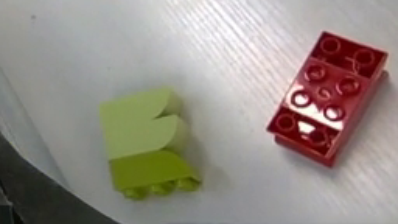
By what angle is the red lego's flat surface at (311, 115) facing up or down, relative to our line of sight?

up by 10°

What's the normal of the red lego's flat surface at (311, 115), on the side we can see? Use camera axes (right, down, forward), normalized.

(-0.19, -0.18, -0.96)

